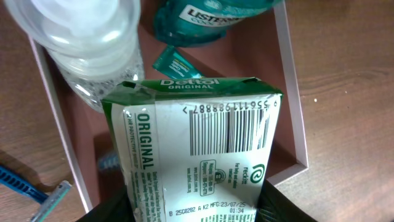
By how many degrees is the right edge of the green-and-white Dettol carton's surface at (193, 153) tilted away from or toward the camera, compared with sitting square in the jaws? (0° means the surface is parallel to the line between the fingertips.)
away from the camera by 8°
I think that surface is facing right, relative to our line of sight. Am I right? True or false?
true
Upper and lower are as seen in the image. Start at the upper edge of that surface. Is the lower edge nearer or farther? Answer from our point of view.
farther
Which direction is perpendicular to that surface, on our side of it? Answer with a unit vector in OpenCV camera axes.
[0.14, 0.36, -0.92]
